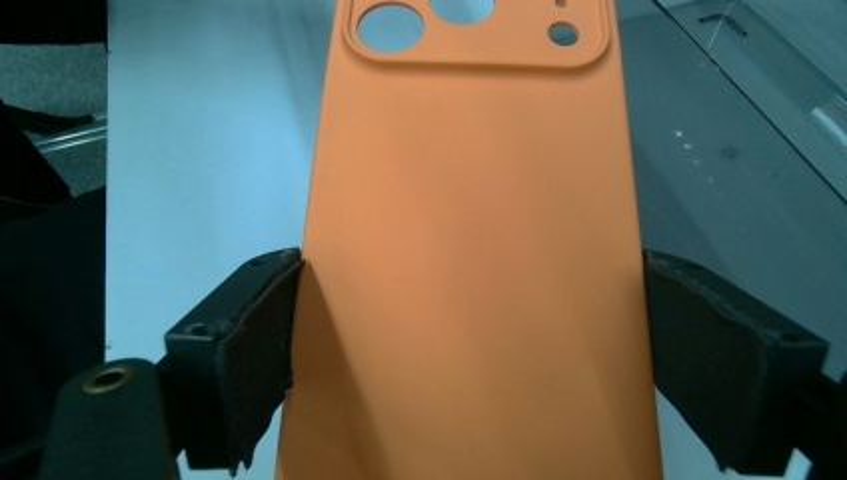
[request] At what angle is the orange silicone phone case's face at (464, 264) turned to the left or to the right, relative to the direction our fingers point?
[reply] Left by 2 deg
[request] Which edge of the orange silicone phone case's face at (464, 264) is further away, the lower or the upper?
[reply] Upper
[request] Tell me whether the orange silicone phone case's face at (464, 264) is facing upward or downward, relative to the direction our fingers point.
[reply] Up
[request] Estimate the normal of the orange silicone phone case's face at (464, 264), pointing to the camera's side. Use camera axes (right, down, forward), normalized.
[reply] [-0.02, -0.26, -0.96]
